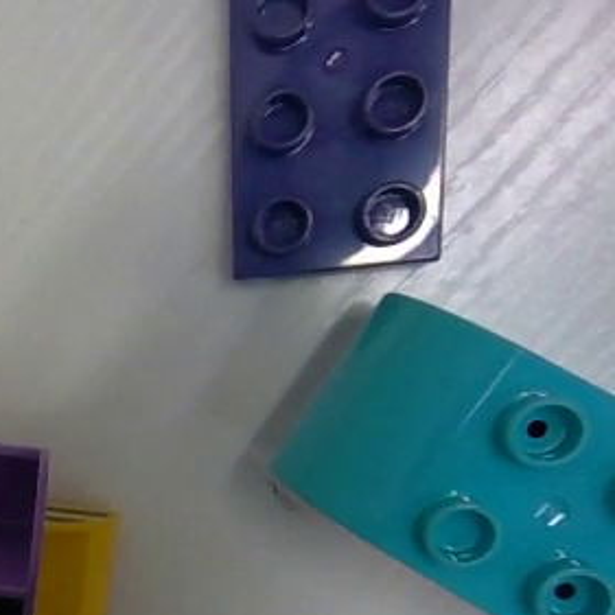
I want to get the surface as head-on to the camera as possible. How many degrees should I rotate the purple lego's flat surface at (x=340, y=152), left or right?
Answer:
turn it 1° left
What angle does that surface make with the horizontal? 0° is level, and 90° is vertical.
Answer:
6°
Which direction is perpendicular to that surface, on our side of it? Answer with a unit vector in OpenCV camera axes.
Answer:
x=-0.01, y=0.01, z=-1.00
